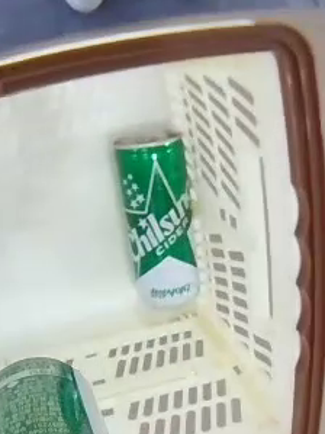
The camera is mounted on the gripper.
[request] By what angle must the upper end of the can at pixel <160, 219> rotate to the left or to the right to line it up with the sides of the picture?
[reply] Turn it right by 6°.
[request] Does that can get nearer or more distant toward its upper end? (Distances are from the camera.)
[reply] Nearer.
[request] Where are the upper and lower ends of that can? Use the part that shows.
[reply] <149, 131> and <169, 307>
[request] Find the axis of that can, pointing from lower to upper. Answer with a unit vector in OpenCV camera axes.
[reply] [-0.09, -0.95, -0.29]
